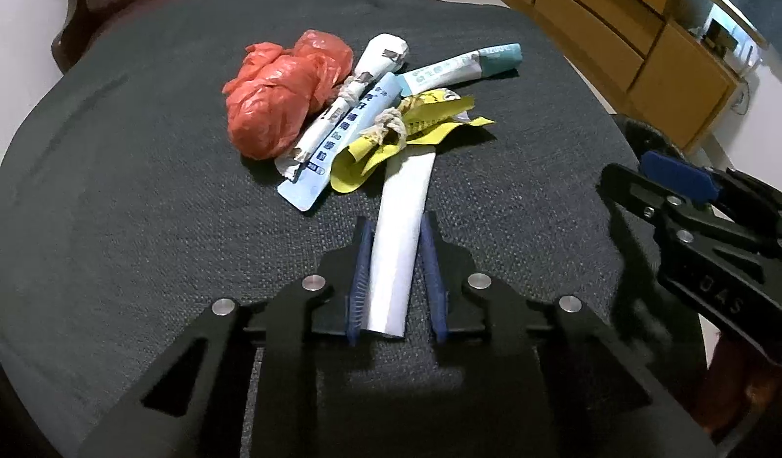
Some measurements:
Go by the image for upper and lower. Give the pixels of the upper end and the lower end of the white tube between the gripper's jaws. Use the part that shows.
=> (x=411, y=142) and (x=382, y=334)
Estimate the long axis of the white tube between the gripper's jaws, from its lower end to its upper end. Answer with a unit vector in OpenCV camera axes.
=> [0.15, -0.89, 0.43]
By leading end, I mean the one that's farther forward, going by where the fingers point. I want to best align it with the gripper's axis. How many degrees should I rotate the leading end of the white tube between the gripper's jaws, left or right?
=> Turn it left by 10 degrees
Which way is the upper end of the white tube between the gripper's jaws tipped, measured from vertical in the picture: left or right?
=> Right
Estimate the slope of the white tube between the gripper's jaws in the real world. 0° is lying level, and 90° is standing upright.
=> 3 degrees
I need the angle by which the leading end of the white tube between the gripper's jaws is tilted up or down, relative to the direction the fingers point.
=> Up by 34 degrees
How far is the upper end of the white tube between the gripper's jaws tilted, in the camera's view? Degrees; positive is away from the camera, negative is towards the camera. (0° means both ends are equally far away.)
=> 26
